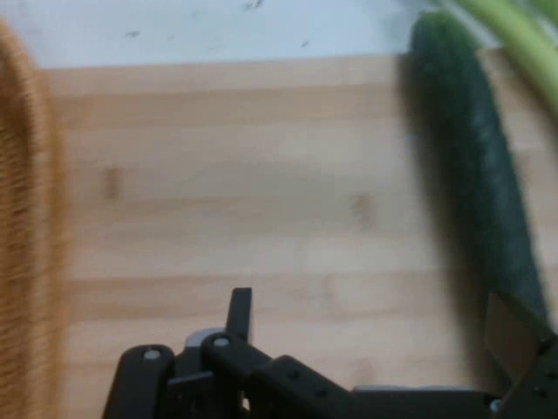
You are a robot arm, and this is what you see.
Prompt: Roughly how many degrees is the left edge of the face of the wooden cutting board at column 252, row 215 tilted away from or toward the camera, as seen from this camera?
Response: Away from the camera by 6°

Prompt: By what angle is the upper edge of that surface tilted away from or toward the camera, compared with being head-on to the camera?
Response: Away from the camera by 12°

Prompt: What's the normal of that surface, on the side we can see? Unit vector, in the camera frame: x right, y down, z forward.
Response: (-0.04, -0.22, -0.97)

